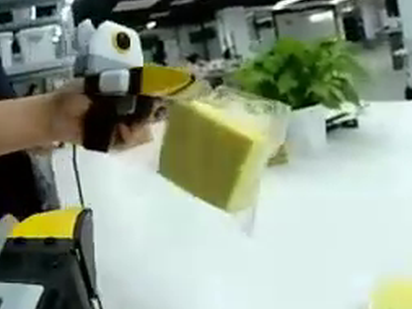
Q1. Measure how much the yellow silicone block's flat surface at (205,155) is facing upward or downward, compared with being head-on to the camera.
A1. 7° downward

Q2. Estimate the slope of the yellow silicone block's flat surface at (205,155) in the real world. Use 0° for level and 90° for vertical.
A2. 74°

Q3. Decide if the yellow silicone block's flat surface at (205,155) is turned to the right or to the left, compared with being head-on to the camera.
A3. To the left

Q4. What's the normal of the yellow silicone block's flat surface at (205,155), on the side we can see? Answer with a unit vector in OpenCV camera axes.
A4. [-0.65, 0.09, -0.75]

